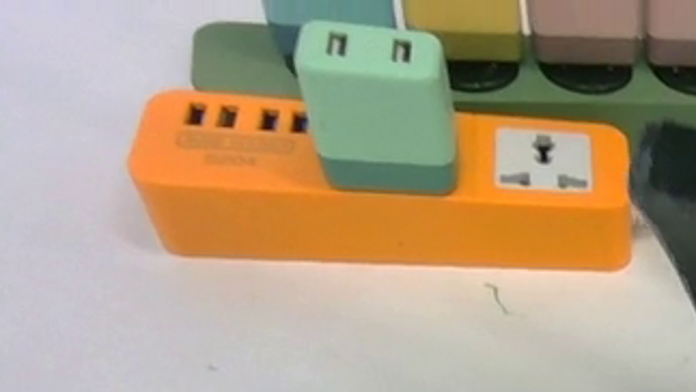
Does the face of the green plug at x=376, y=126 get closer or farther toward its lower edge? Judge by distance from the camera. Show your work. Normal (right, down, forward): x=-0.14, y=0.62, z=-0.78
Result: Farther
